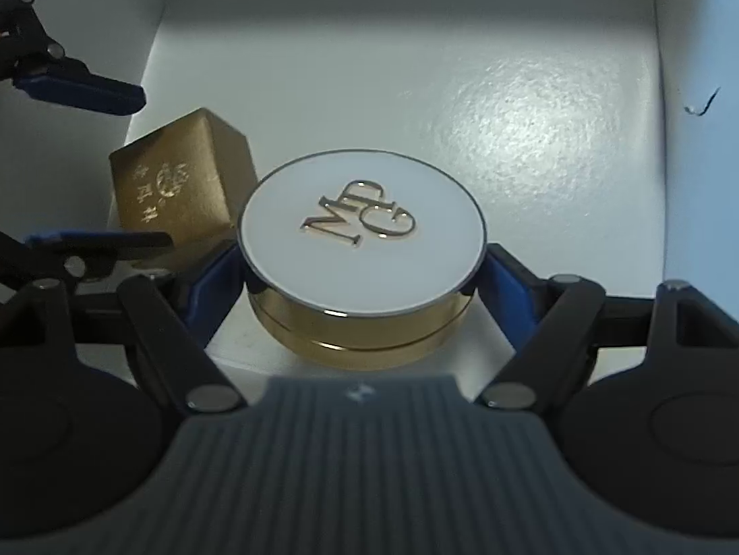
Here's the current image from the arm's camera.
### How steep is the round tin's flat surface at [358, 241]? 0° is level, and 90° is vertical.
37 deg.

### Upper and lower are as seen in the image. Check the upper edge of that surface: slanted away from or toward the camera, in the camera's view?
Away.

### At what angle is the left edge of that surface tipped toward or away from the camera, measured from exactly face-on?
Away by 1 deg.

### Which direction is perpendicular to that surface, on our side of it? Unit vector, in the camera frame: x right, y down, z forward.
[0.00, -0.56, -0.83]

